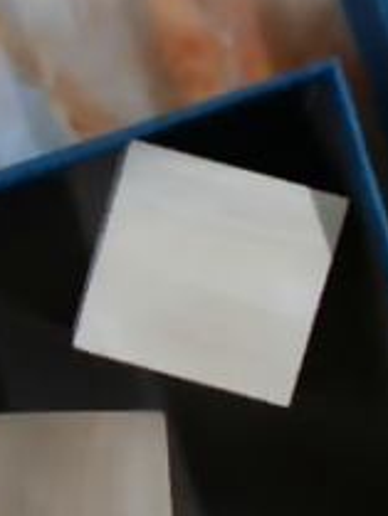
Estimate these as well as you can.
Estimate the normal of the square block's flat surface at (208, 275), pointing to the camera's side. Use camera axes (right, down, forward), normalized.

(0.10, 0.03, -0.99)

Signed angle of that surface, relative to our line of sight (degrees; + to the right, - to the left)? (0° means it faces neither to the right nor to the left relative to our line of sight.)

6

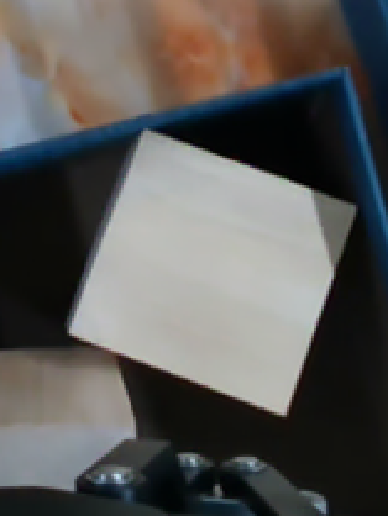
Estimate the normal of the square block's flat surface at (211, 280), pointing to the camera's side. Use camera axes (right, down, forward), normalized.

(0.11, -0.02, -0.99)

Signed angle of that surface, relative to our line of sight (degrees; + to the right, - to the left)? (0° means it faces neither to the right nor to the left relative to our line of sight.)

7

